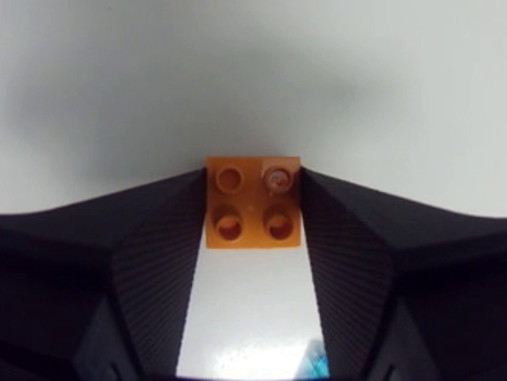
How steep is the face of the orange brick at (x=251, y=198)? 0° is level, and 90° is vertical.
9 degrees.
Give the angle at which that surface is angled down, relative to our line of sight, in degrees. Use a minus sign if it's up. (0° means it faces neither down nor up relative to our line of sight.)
8
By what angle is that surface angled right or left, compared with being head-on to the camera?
Left by 2 degrees.
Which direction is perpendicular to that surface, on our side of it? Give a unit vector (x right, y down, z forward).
(-0.03, 0.12, -0.99)
